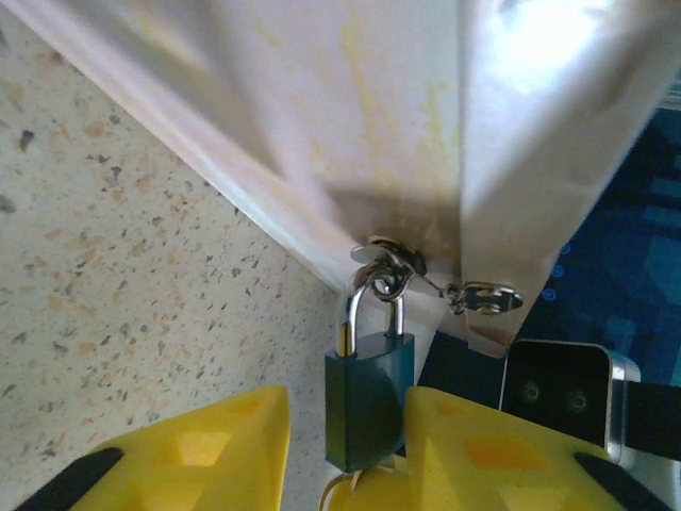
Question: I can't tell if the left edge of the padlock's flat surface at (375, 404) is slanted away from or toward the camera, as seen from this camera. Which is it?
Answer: toward

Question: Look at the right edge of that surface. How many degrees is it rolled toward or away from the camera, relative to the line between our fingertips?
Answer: 33° away

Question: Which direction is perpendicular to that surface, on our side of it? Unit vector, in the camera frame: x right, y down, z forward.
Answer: x=0.53, y=0.05, z=-0.85

